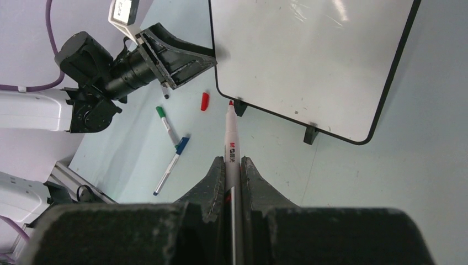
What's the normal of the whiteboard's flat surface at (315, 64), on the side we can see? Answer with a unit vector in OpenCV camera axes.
x=-0.66, y=0.45, z=-0.60
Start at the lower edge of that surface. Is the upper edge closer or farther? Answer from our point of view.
Closer
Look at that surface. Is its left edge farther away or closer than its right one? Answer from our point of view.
Farther away
